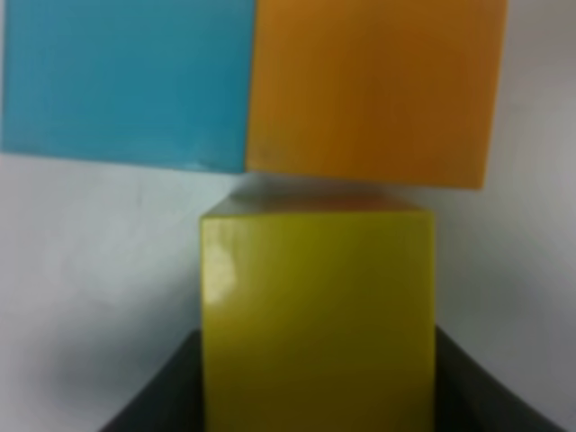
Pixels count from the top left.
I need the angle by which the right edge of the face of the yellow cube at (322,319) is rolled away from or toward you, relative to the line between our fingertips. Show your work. Normal (right, down, forward): [0.02, 0.14, -0.99]
Line between the fingertips: [1.00, -0.01, 0.00]
Result: away from me by 1 degree
